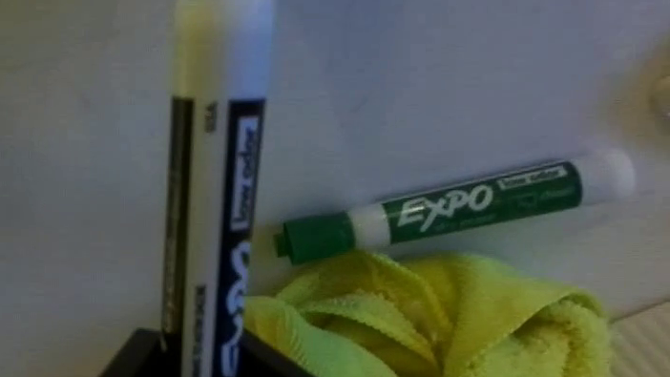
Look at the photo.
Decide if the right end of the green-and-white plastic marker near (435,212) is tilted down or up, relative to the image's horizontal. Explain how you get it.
Ends: right (634,168); left (275,247)
Result: up
